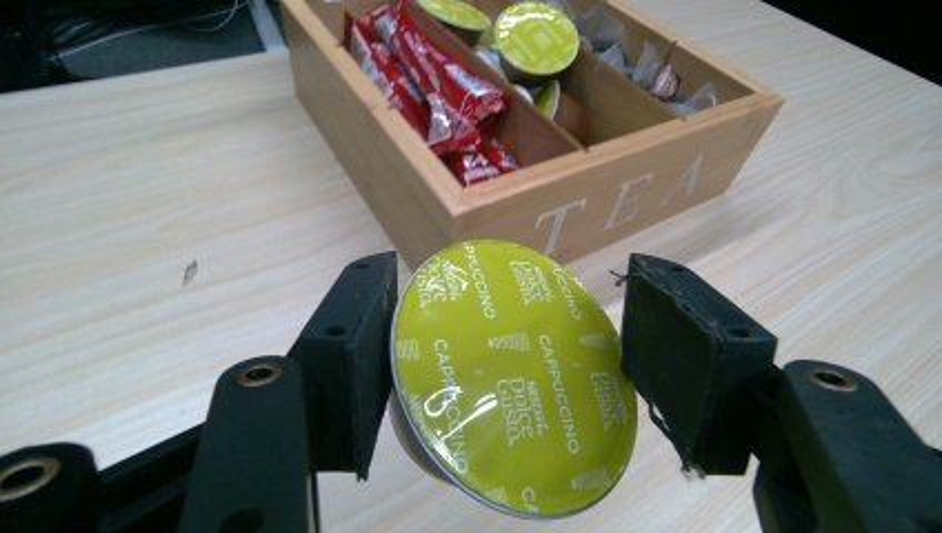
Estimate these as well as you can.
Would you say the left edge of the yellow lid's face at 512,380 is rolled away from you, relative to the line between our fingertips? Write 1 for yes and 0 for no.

0

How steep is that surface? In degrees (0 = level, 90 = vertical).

12 degrees

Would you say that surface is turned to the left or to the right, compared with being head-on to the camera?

to the right

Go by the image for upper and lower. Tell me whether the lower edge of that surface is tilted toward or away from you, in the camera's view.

toward me

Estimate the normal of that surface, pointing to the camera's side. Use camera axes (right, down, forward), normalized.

x=0.28, y=-0.55, z=-0.79

